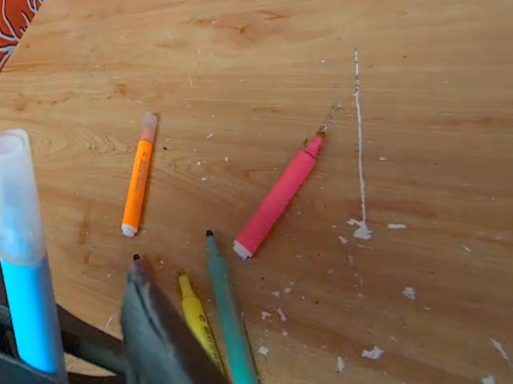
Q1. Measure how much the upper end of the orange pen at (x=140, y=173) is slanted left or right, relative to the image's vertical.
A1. right by 11°

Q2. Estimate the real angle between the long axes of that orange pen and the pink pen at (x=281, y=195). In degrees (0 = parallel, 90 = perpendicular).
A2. 33°

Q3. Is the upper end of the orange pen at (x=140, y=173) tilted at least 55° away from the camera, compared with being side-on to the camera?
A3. no

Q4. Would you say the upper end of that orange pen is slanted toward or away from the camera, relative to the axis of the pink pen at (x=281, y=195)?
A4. away

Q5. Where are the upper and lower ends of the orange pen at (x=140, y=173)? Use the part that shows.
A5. (x=151, y=112) and (x=128, y=236)

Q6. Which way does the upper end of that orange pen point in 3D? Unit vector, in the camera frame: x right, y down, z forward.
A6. (0.07, -0.85, 0.52)

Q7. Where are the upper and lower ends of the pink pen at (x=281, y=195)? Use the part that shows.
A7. (x=325, y=133) and (x=238, y=255)

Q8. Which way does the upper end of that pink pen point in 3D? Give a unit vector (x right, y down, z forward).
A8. (0.57, -0.77, 0.28)

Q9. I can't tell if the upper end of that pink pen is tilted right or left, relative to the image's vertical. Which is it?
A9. right

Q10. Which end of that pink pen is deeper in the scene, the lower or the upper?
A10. upper

